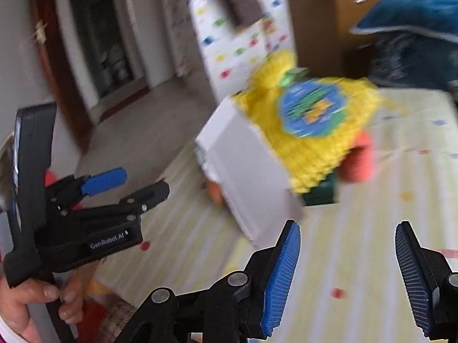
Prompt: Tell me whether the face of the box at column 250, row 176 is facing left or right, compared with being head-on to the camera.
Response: Left.

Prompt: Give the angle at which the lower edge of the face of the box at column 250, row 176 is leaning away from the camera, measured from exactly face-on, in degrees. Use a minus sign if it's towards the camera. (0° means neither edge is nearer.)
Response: -2

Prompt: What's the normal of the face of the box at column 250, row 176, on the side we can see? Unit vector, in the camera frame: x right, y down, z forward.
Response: x=-0.76, y=-0.04, z=-0.65

